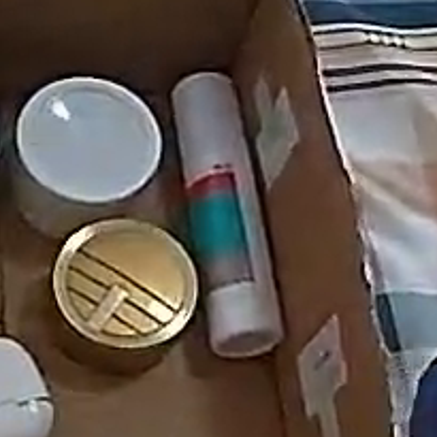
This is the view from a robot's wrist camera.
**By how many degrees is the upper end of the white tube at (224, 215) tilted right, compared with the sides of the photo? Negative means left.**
-10

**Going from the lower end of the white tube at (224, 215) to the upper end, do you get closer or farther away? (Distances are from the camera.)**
Farther away.

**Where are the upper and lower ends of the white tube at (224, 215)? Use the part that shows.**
(198, 71) and (247, 359)

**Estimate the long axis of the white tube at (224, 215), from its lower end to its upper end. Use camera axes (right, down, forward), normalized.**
[-0.15, -0.87, 0.47]

